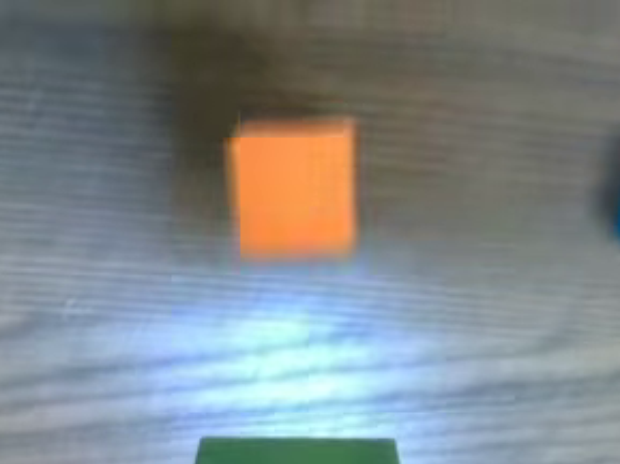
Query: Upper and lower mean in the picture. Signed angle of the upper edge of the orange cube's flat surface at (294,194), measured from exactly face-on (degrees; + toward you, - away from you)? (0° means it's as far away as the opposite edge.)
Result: 11
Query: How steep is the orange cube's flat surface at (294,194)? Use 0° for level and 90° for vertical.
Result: 7°
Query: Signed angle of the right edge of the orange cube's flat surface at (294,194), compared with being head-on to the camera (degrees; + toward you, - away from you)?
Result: -2
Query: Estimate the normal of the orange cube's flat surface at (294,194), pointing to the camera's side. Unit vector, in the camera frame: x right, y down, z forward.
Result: x=0.05, y=0.25, z=-0.97
